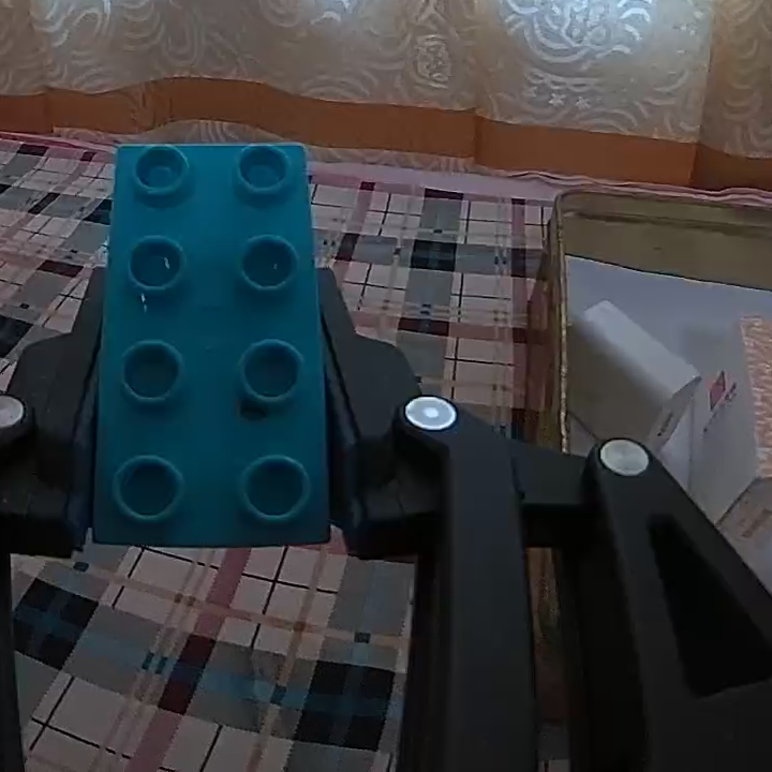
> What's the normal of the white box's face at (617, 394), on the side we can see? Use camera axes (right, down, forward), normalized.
(-0.83, 0.29, -0.47)
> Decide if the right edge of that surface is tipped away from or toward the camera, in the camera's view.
toward the camera
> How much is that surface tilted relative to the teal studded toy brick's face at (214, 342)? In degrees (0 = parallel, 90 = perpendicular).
79°
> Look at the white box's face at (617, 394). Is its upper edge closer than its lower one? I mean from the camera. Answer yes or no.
yes
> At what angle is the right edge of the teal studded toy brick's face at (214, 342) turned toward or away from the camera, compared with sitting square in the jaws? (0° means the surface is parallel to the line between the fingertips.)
toward the camera by 1°
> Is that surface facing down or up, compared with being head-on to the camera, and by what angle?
up by 16°
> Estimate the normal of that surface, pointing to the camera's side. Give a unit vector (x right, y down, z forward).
(0.23, -0.22, -0.95)
